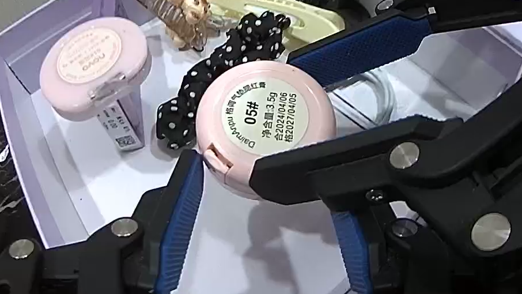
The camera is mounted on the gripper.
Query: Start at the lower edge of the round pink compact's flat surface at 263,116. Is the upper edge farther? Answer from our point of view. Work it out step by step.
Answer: Normal (right, down, forward): (0.02, -0.36, -0.93)
Result: yes
